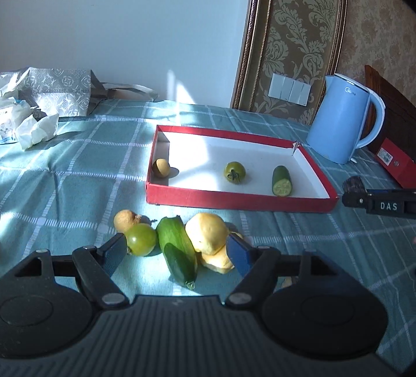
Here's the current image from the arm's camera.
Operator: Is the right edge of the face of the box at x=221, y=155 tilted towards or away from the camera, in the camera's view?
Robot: Away
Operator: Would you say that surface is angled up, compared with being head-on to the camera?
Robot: Yes
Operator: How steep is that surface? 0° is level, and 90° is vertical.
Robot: 1 degree
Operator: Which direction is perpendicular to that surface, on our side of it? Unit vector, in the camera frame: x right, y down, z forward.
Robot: [0.19, -0.75, -0.64]
